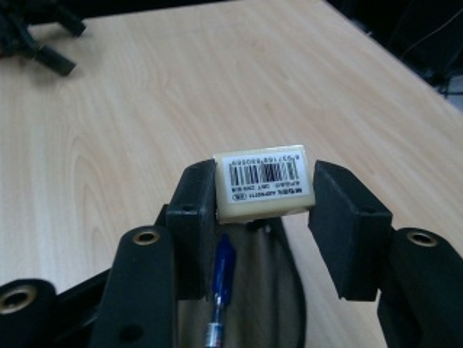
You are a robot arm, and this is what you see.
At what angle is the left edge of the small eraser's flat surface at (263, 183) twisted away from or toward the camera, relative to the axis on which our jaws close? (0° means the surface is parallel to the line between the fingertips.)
toward by 3 degrees
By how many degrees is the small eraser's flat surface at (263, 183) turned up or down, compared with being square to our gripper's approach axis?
up by 32 degrees
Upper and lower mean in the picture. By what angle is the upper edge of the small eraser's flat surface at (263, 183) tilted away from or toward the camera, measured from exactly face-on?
away by 13 degrees
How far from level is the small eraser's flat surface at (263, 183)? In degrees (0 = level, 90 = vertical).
23 degrees
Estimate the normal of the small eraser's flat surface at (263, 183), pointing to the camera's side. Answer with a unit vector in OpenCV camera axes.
[0.05, -0.24, -0.97]
